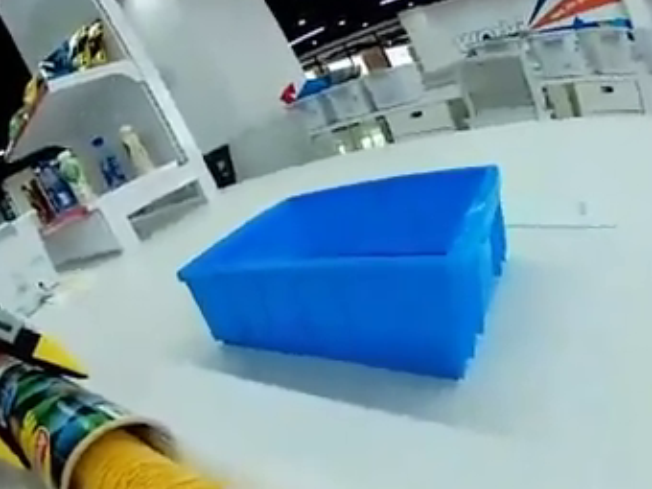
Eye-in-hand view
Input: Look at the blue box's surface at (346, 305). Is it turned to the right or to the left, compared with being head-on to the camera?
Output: to the left
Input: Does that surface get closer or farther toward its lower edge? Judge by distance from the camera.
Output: farther
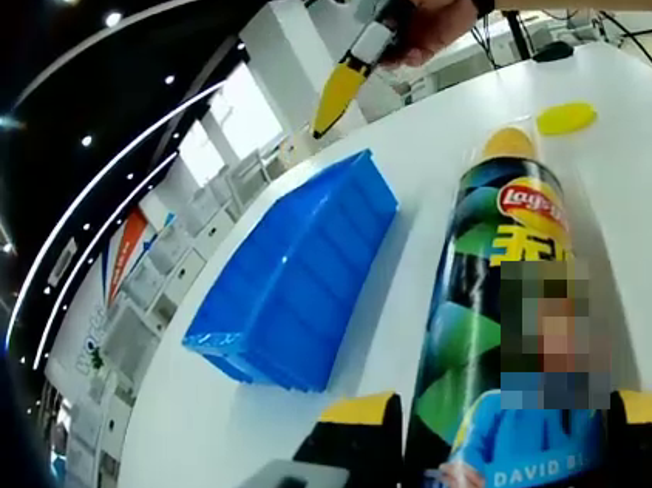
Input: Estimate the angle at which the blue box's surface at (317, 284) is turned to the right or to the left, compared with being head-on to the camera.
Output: to the right by 43°
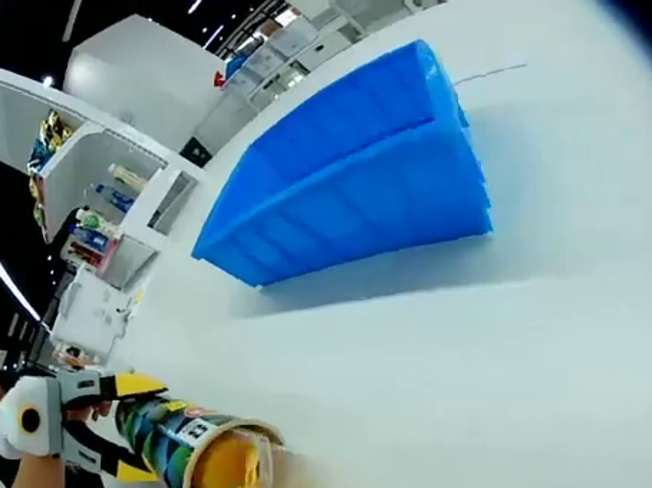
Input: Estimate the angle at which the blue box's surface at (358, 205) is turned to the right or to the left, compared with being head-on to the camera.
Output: to the left by 8°
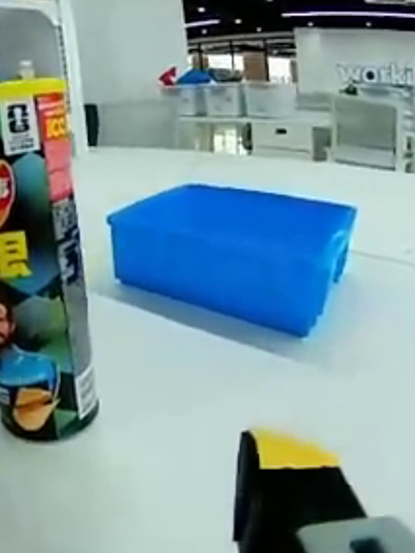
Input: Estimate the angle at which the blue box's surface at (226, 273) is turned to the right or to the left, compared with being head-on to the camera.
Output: to the left by 29°
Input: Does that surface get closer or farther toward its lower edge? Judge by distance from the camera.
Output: farther
